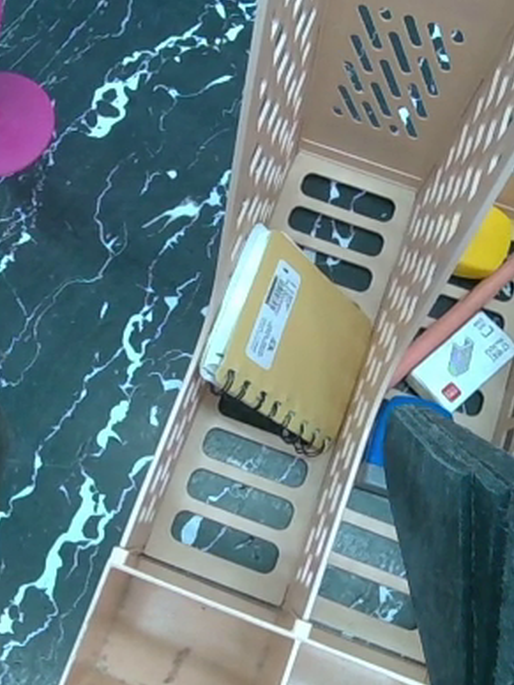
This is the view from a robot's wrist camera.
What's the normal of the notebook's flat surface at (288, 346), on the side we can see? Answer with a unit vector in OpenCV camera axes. (0.73, 0.07, -0.68)
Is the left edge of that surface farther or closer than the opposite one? Closer
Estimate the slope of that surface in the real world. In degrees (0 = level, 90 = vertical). 48 degrees
